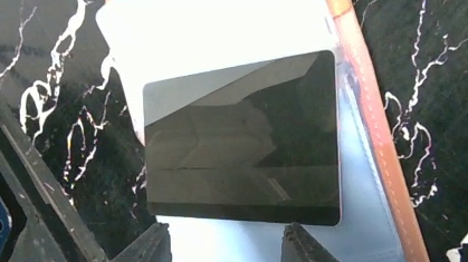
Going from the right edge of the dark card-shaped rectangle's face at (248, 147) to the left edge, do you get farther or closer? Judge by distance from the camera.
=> Farther.
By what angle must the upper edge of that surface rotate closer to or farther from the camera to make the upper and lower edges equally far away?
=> Turn it 2 degrees farther from the camera.
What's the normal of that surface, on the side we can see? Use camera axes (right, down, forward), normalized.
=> (-0.58, 0.00, -0.82)
